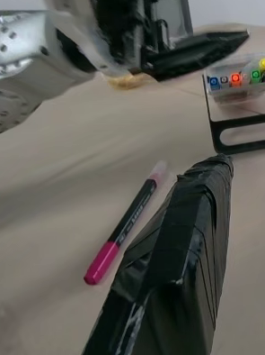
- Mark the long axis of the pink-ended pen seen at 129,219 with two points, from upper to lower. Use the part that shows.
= 165,162 and 88,284
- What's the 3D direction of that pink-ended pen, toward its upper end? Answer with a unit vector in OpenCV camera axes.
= (0.41, -0.60, 0.69)
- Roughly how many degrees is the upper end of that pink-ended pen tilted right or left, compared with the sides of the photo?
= Right by 32°.
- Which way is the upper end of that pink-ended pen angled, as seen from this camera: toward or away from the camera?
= Away.
